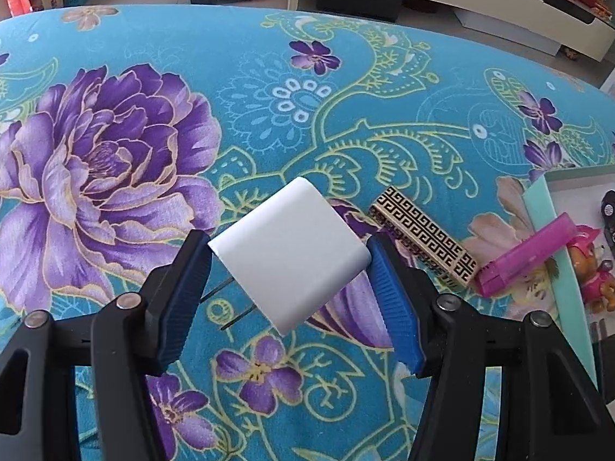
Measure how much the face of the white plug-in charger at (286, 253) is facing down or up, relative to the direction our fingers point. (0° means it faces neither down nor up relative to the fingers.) Up by 45°.
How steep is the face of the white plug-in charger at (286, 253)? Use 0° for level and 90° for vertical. 7°.
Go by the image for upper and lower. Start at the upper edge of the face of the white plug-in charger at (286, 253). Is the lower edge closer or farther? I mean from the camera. Closer.
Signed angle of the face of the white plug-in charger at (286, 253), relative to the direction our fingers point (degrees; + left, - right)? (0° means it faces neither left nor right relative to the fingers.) -8
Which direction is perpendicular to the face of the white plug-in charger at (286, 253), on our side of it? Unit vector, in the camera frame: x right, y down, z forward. x=0.17, y=-0.27, z=-0.95
